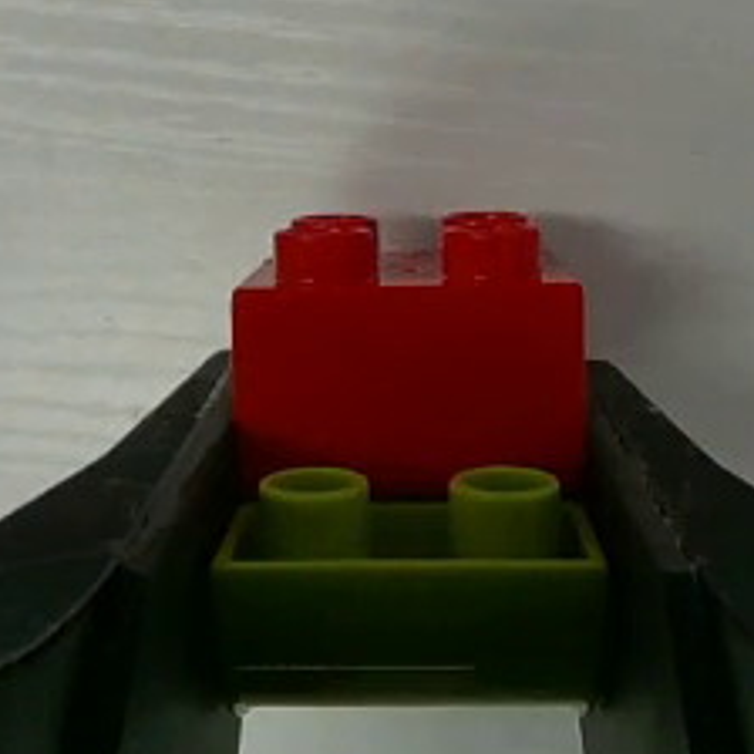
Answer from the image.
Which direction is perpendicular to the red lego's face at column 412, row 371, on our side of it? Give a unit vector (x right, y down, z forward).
(-0.07, 0.16, -0.98)

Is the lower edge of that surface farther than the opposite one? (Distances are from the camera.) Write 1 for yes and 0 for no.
1

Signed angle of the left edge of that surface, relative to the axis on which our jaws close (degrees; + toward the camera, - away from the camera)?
-1

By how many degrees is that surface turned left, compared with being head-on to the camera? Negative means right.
2

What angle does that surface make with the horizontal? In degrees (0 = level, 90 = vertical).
16°

